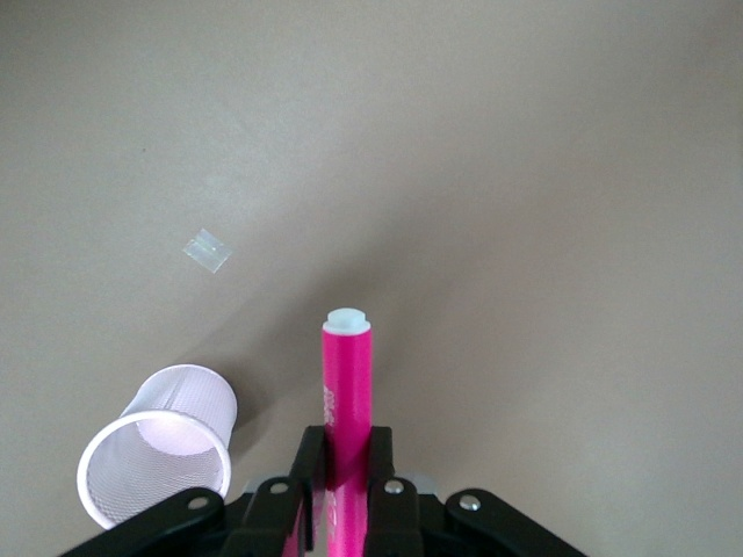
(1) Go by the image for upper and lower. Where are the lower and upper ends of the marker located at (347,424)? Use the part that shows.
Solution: (348,556) and (346,309)
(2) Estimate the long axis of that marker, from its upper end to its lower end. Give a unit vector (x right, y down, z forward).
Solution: (0.00, 0.98, 0.19)
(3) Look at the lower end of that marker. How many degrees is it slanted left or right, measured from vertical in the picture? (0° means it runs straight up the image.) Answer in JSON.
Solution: {"direction": "right", "degrees": 1}
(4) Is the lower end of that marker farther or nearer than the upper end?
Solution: farther
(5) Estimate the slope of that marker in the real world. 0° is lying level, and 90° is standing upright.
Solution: 2 degrees
